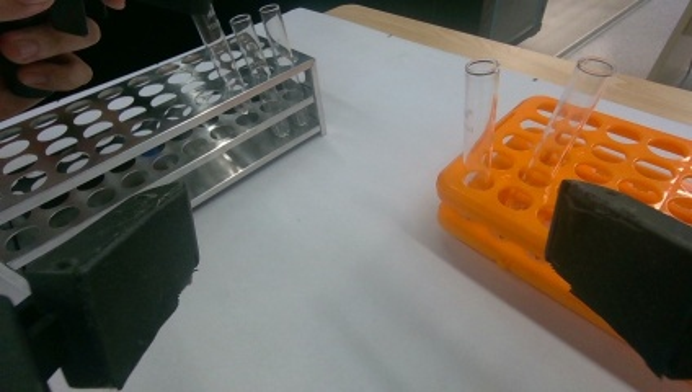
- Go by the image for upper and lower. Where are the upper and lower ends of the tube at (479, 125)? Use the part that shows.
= (481, 59) and (477, 188)
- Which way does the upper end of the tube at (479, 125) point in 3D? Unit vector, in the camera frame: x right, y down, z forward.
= (-0.23, -0.67, -0.70)
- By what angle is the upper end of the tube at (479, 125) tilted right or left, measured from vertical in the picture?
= 2° right.
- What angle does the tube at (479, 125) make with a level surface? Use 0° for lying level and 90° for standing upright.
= 82°.
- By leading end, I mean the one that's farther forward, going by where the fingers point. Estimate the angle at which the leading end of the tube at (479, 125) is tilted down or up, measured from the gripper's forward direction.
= 62° down.
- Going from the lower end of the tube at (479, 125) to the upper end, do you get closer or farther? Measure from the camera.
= Closer.
